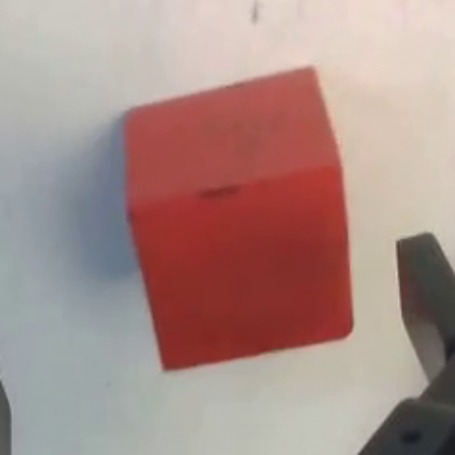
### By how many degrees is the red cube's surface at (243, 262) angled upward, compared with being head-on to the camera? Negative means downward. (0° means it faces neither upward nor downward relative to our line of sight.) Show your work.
Normal (right, down, forward): x=0.07, y=0.50, z=-0.86
Result: -32

